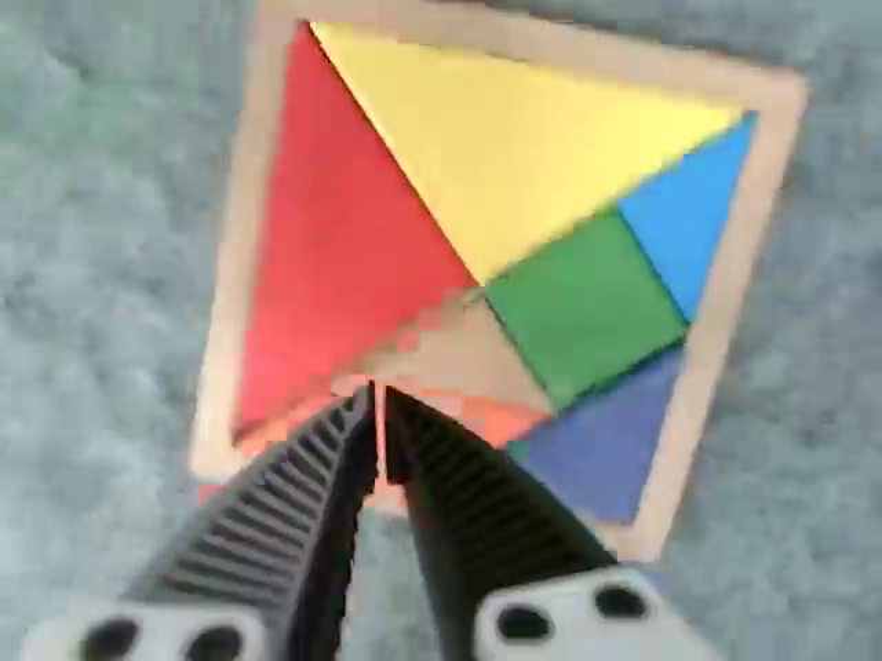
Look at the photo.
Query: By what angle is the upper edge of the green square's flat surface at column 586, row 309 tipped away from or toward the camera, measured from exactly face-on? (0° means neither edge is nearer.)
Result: 9° toward
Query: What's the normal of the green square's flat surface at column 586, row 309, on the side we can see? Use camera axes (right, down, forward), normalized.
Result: [-0.07, 0.20, -0.98]
